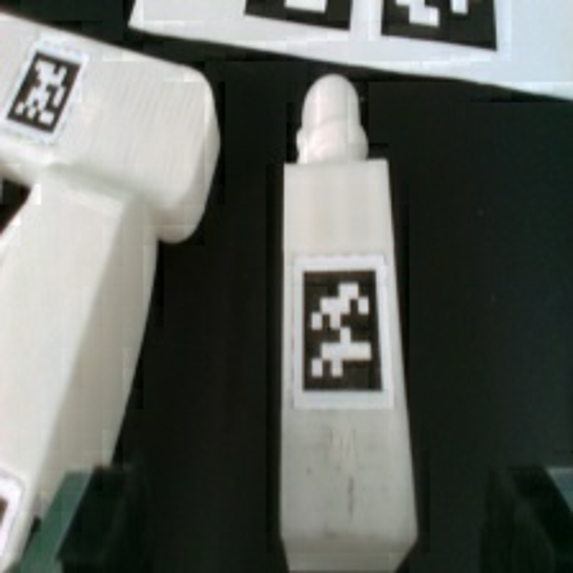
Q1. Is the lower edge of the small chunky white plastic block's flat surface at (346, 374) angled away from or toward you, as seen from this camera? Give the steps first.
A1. Normal (right, down, forward): (-0.05, -0.51, -0.86)
Result: toward

